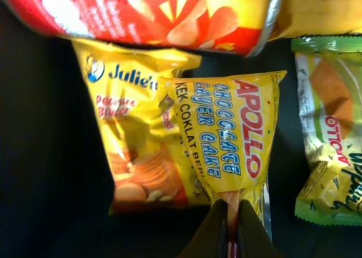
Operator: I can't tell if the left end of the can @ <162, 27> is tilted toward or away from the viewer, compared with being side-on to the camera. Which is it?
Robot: away from the viewer
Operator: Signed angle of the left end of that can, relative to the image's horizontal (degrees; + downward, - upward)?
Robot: -3
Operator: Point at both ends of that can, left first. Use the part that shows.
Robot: <12, 19> and <276, 34>
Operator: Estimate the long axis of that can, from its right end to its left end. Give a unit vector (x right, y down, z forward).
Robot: (-0.99, -0.02, 0.11)
